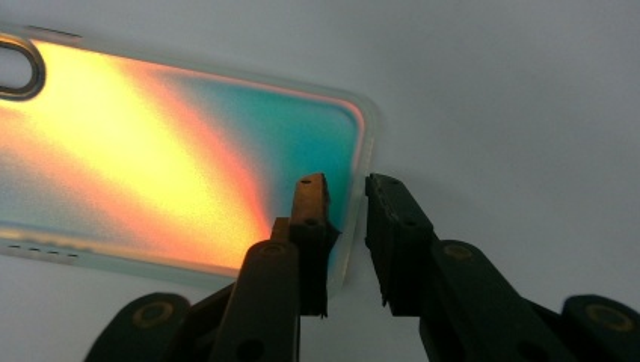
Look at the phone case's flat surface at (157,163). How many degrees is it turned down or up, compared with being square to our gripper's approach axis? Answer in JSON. {"direction": "up", "degrees": 10}
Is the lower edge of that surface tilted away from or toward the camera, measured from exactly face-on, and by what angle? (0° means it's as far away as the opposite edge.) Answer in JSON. {"direction": "away", "degrees": 5}
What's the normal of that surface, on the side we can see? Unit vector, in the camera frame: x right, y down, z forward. x=0.02, y=0.13, z=-0.99
